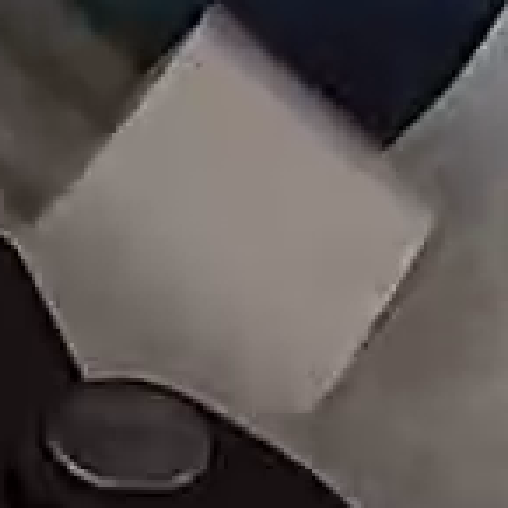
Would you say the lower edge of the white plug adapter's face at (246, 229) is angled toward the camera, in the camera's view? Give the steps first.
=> Normal (right, down, forward): (0.46, -0.32, -0.83)
Result: Yes
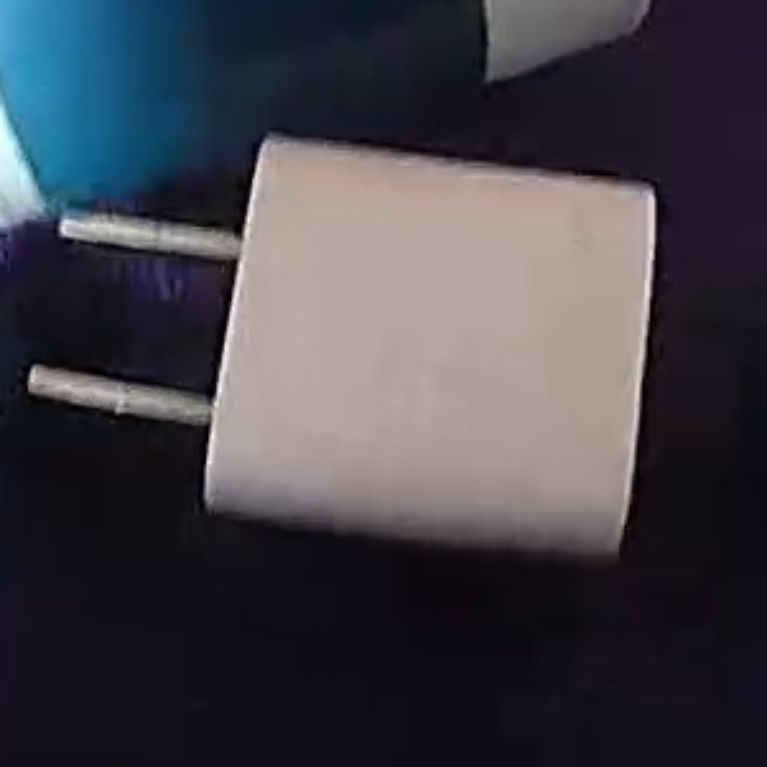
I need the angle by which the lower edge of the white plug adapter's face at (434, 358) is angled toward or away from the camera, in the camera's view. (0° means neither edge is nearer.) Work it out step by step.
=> Normal (right, down, forward): (0.04, -0.11, -0.99)
Result: 8° toward
